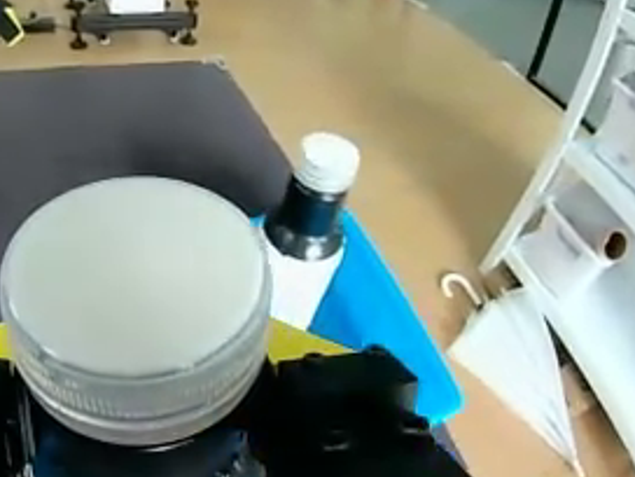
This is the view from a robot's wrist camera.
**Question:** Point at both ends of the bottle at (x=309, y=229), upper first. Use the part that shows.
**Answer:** (x=326, y=132) and (x=288, y=325)

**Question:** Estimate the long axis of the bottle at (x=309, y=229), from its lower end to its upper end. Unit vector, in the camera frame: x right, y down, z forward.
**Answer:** [0.17, -0.81, -0.56]

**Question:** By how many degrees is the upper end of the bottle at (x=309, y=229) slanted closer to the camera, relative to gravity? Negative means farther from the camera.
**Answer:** -8

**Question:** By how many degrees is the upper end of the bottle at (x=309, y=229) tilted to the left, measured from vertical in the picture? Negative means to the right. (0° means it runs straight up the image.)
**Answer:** -11

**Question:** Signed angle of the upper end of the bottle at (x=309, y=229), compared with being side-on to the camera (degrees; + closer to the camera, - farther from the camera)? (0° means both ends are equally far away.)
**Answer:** 35

